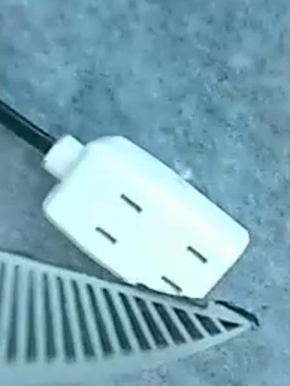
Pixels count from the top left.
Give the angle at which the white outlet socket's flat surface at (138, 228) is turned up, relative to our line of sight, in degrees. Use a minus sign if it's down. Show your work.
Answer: Normal (right, down, forward): x=-0.30, y=0.12, z=-0.94
Result: -10
